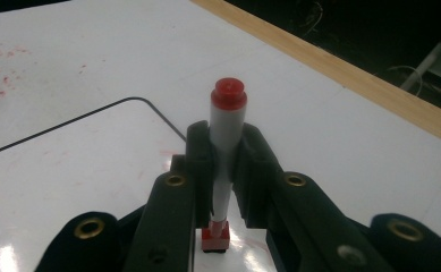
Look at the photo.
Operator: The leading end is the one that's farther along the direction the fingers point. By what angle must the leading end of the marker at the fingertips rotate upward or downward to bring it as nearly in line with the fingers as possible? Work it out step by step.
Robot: Ends: lower (217, 252); upper (230, 78)
Axis, upper to lower (right, down, forward): x=-0.04, y=0.81, z=0.59
Fingers: x=-0.08, y=-0.31, z=0.95
Result: turn it up by 72°
